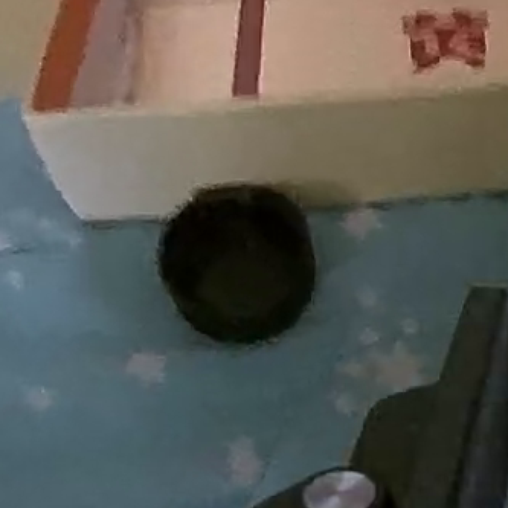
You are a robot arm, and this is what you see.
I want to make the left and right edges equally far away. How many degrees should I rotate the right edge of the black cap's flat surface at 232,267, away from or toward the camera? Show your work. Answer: Normal (right, down, forward): [-0.07, -0.43, -0.90]
Result: turn it away from the camera by 6°
